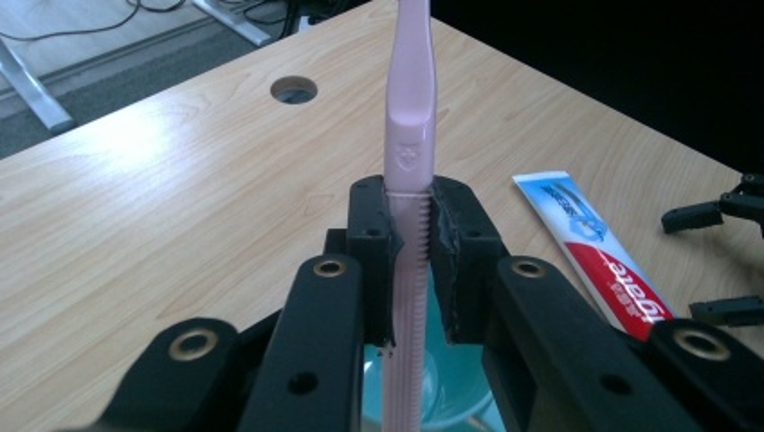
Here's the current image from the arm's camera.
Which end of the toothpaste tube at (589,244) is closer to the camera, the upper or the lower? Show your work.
Ends: upper (533,164); lower (653,336)
Axis, lower to upper (right, down, forward): (-0.20, -0.73, 0.65)
Result: the lower end
